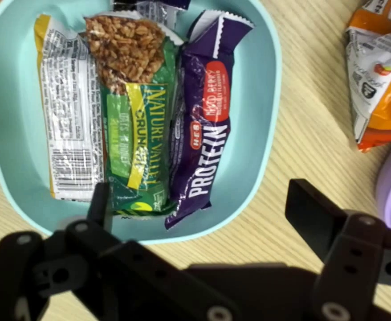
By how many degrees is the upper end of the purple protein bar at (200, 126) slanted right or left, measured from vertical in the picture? 7 degrees right
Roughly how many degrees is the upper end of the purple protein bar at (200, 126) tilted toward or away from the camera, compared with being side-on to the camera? 20 degrees toward
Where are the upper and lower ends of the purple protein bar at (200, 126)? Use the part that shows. (215, 10) and (186, 232)
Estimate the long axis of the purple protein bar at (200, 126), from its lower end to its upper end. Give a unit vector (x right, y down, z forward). x=0.11, y=-0.90, z=-0.41
